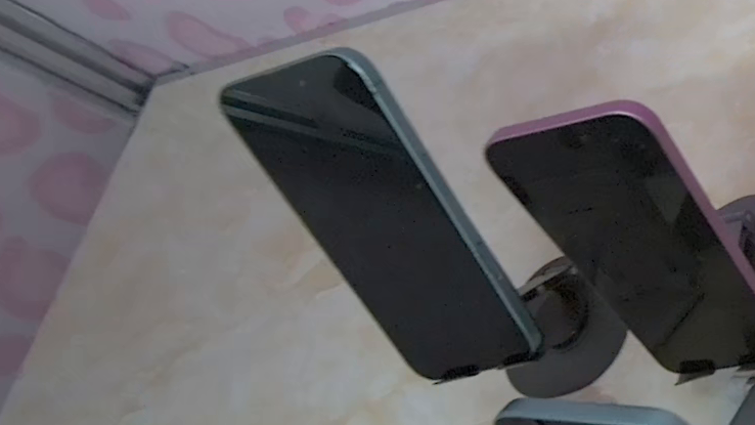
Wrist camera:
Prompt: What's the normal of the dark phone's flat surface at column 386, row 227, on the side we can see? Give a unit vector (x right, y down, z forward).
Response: (-0.59, 0.47, -0.66)

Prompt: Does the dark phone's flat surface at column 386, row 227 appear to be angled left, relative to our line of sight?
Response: Yes

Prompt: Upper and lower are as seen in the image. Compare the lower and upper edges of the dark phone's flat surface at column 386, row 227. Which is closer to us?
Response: Upper

